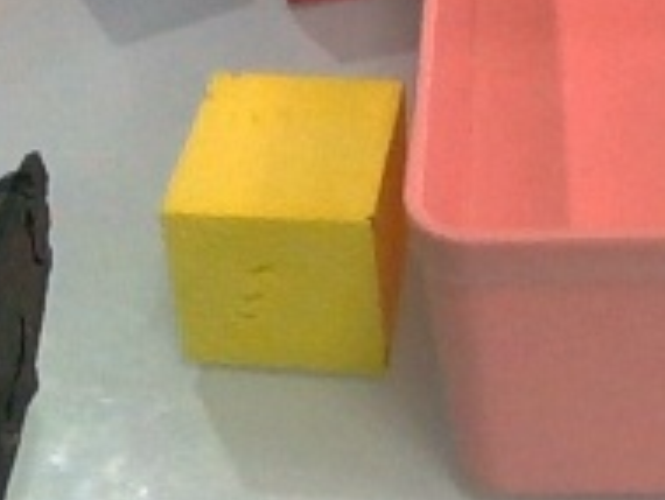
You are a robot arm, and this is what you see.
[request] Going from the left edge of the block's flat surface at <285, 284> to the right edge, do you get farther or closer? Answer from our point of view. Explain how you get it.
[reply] Normal (right, down, forward): (-0.16, 0.71, -0.69)
Result: Closer.
